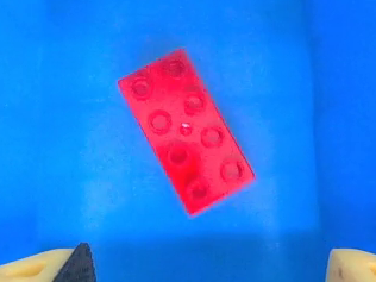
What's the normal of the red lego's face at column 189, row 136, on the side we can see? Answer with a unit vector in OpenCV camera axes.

(-0.01, -0.09, -1.00)

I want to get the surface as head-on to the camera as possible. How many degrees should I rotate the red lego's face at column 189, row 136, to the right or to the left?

0°.

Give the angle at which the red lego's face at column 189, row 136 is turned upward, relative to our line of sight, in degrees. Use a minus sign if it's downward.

6

